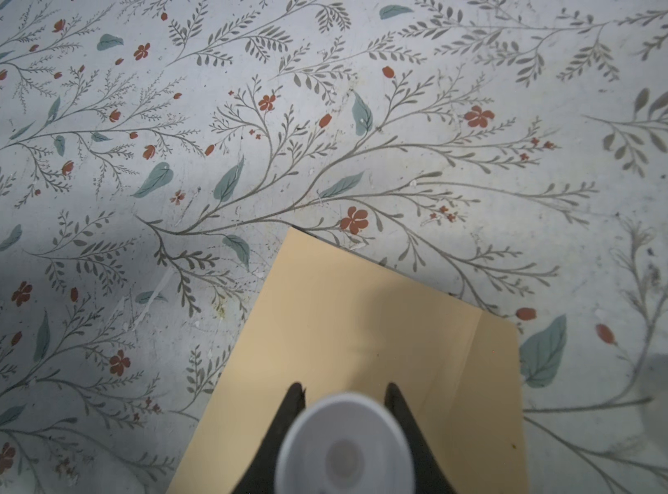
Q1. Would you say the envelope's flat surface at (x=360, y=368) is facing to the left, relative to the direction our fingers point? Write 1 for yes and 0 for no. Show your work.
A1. Normal (right, down, forward): x=-0.24, y=-0.25, z=-0.94
Fingers: x=0.03, y=-0.47, z=0.88
Result: 1

